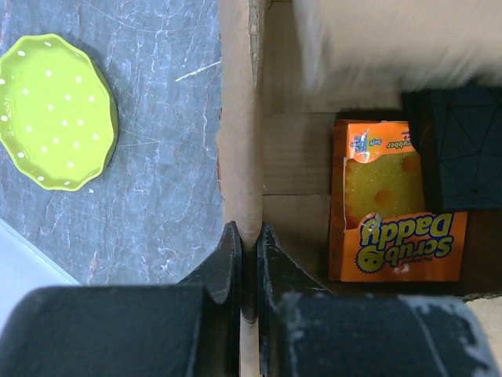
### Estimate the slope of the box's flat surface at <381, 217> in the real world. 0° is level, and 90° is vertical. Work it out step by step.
Normal (right, down, forward): x=-0.08, y=0.12, z=-0.99
Up: x=-0.29, y=0.22, z=-0.93
Result: 14°

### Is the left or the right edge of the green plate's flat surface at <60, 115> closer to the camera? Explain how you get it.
Normal (right, down, forward): x=-0.28, y=0.22, z=-0.93
Result: The right edge

